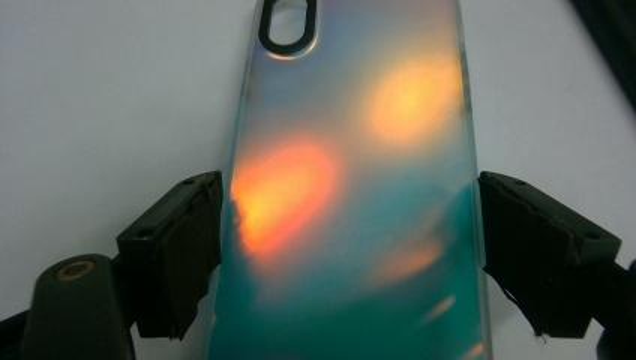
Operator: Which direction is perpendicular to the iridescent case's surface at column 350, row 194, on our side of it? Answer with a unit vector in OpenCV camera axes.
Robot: x=0.06, y=-0.25, z=-0.97
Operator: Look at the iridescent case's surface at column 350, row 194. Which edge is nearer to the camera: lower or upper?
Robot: The lower edge
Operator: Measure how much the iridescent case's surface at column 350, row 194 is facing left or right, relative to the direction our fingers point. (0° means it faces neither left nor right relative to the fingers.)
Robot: 4° right
